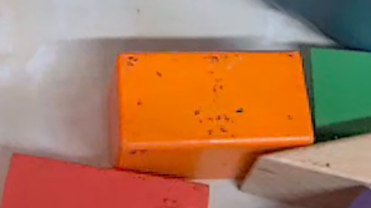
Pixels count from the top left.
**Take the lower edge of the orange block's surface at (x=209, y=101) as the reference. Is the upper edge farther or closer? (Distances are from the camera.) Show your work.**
Normal (right, down, forward): (0.17, -0.38, -0.91)
Result: farther

